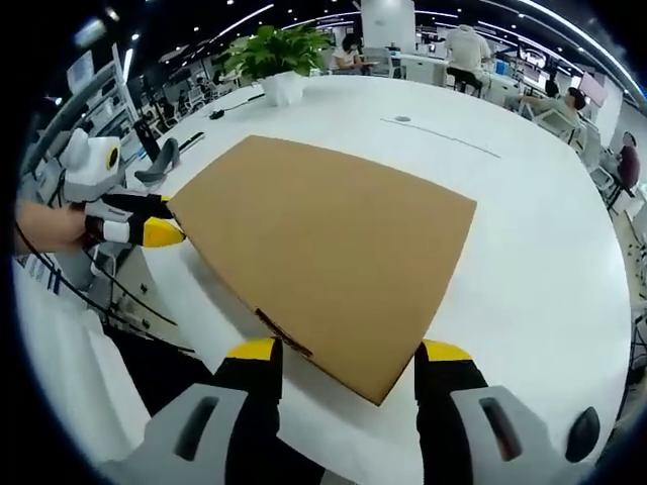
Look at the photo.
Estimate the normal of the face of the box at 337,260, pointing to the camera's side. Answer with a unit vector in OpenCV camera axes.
(-0.16, -0.58, -0.80)

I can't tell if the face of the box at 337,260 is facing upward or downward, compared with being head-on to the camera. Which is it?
Up

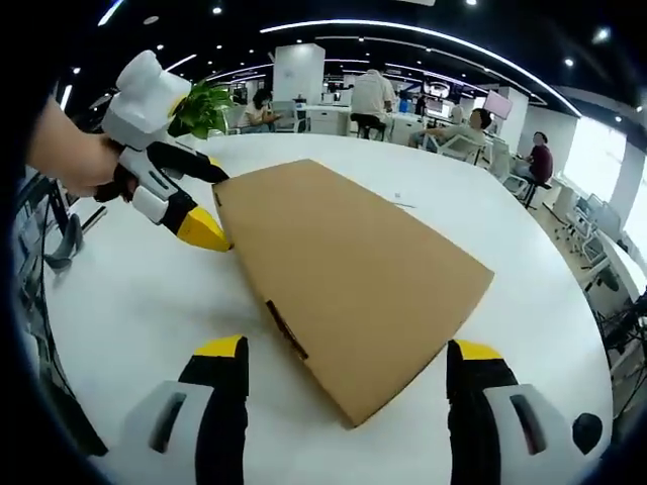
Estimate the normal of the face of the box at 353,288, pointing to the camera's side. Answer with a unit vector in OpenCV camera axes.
(0.00, -0.77, -0.63)

